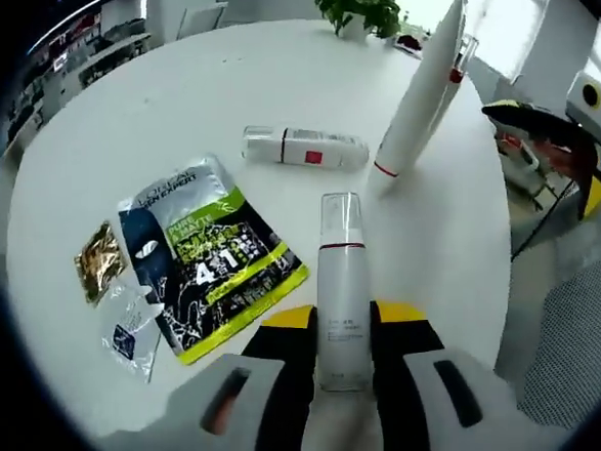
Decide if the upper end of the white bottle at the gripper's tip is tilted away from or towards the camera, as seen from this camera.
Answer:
away from the camera
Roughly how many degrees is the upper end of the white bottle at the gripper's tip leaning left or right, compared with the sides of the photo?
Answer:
left by 1°
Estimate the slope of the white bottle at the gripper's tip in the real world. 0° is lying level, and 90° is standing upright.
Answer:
1°
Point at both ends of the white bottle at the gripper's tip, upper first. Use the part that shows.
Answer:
<340, 193> and <343, 391>
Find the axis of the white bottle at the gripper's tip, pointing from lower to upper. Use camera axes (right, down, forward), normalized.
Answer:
x=0.08, y=-0.87, z=0.48
